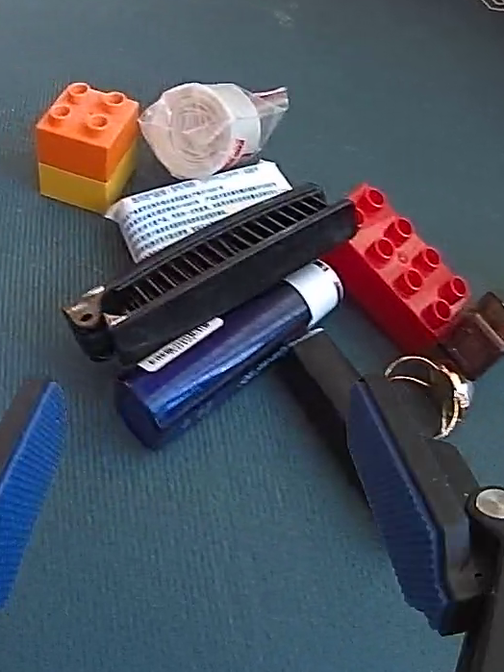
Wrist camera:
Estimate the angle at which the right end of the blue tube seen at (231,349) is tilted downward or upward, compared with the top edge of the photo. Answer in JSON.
{"direction": "up", "degrees": 33}

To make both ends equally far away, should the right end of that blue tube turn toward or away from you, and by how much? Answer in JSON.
{"turn": "toward", "degrees": 28}

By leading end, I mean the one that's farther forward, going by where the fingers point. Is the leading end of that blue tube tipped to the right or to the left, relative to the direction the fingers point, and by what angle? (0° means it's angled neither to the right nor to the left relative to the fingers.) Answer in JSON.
{"direction": "right", "degrees": 53}

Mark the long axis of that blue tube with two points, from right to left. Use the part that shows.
(339,276) and (122,419)

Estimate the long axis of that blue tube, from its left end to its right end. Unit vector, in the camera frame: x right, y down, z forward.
[0.73, -0.49, 0.48]

